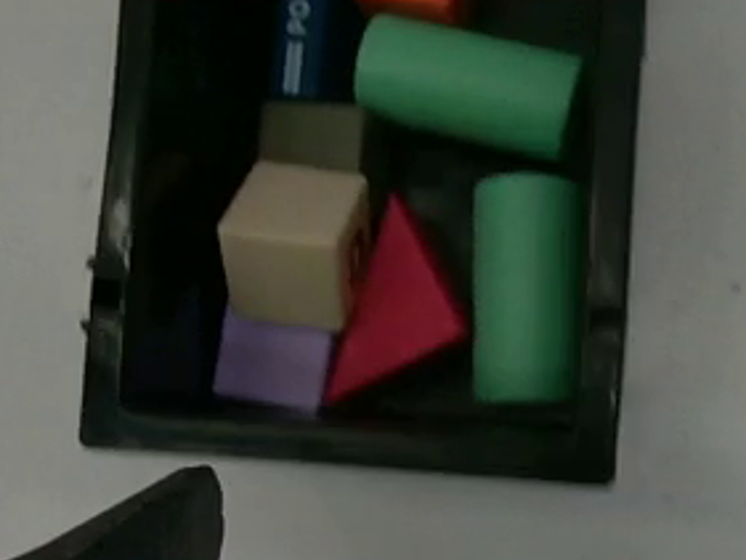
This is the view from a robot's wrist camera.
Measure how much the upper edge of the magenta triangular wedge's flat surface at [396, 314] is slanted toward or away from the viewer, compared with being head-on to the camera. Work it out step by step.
Normal (right, down, forward): x=-0.23, y=-0.11, z=-0.97
Result: 4° away from the viewer

